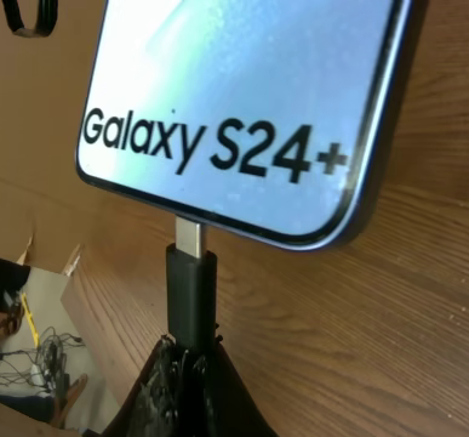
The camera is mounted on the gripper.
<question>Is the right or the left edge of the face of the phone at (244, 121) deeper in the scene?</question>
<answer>left</answer>
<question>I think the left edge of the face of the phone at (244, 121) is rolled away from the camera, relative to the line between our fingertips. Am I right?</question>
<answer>yes</answer>
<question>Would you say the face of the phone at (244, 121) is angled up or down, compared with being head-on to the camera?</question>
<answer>up</answer>
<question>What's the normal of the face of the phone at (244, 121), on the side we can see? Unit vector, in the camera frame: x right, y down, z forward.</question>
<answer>x=-0.56, y=-0.10, z=-0.82</answer>
